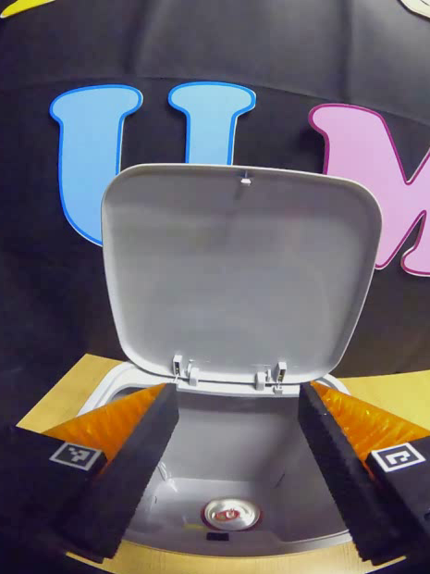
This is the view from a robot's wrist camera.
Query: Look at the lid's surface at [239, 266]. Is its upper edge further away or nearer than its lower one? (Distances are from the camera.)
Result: Nearer.
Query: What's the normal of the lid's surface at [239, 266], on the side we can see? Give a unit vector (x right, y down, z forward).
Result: [-0.06, 0.52, -0.85]
